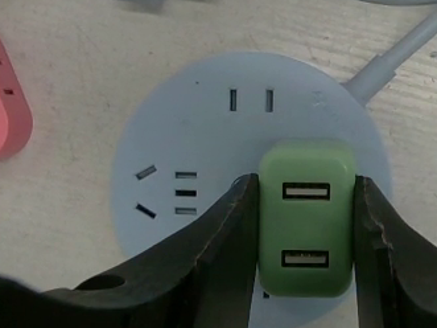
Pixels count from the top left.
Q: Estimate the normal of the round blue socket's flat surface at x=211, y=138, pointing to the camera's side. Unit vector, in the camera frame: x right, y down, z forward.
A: x=-0.22, y=0.14, z=-0.97
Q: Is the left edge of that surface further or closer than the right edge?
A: Further.
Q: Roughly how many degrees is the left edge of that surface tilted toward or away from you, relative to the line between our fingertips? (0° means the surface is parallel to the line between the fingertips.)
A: Away by 1°.
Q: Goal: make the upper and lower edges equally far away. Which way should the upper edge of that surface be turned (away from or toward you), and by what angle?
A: Turn it away from me by 5°.
